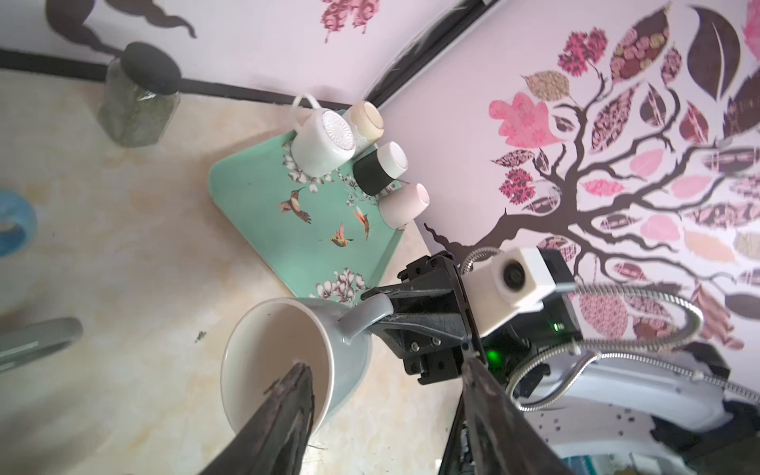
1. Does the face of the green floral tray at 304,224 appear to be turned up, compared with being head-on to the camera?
Yep
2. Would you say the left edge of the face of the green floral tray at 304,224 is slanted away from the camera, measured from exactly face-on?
Nope
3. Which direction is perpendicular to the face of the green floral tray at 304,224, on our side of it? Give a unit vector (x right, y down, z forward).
x=0.74, y=-0.36, z=-0.57
